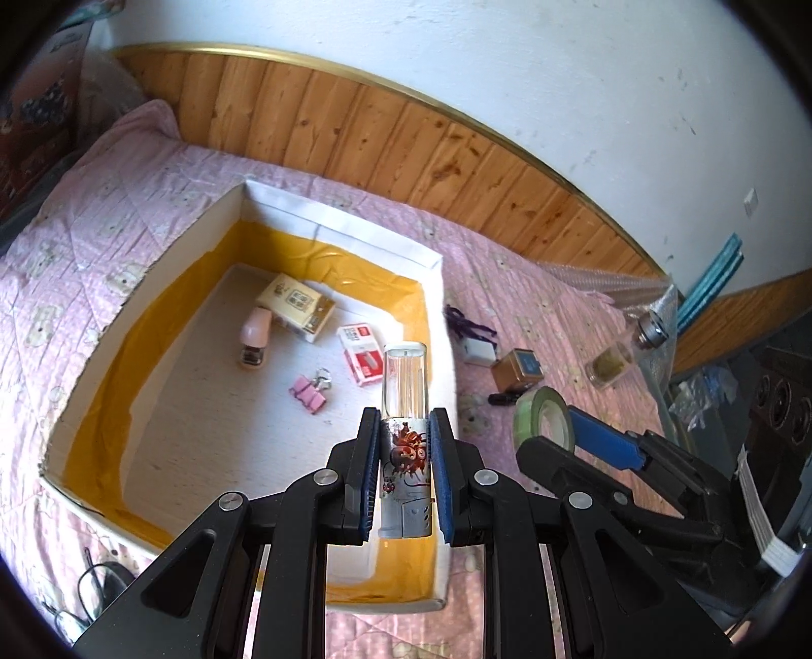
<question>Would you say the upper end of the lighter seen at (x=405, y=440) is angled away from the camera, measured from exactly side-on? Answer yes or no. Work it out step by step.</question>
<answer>Ends: upper (x=404, y=341); lower (x=406, y=538)
Axis, lower to upper (right, down, forward): [-0.01, -0.84, 0.54]
Result: yes</answer>
